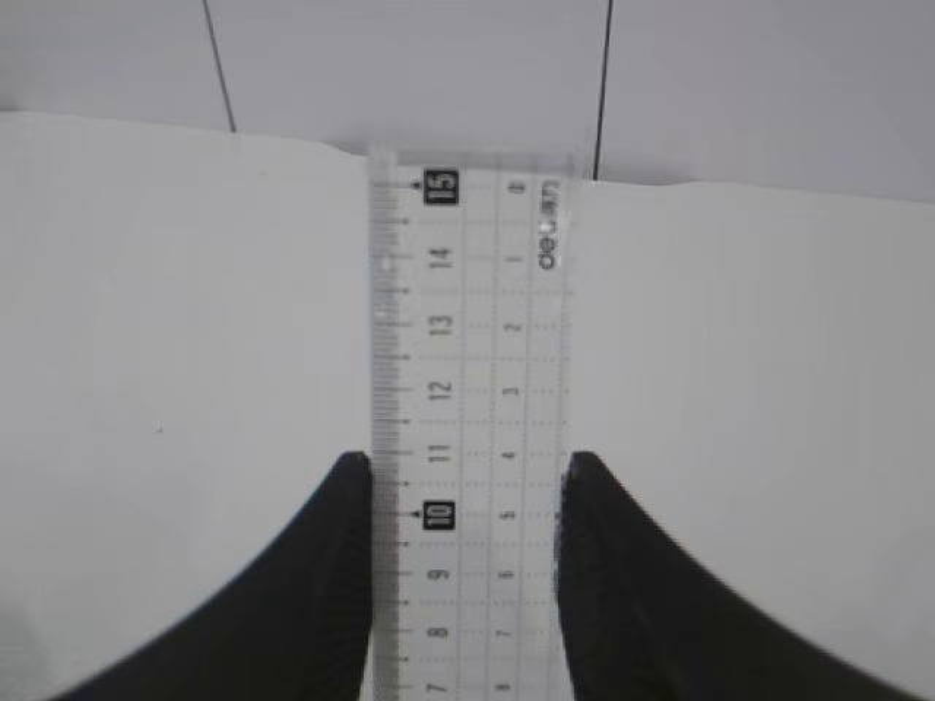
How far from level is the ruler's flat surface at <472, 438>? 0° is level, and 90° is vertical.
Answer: 65 deg
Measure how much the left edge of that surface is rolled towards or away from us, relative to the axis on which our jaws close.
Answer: 0 deg
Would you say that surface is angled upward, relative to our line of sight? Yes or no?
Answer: no
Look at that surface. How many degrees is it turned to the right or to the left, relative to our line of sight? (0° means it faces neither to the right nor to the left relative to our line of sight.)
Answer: to the right by 1 deg
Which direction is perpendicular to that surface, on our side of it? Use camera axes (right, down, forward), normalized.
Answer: x=0.02, y=0.23, z=-0.97
